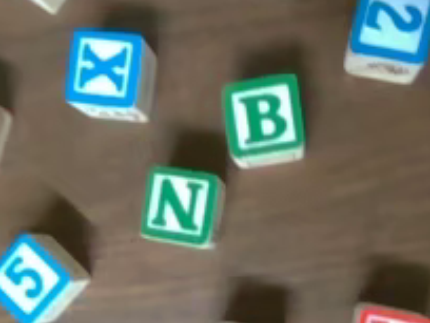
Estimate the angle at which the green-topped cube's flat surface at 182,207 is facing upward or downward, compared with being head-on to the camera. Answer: 5° up
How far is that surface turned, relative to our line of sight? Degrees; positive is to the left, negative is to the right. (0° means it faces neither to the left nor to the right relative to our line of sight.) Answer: 10
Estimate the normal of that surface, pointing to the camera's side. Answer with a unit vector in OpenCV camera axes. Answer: (-0.13, -0.15, -0.98)
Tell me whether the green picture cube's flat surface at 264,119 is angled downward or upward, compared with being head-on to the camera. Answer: up
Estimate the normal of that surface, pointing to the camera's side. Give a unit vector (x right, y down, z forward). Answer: (-0.11, -0.14, -0.98)
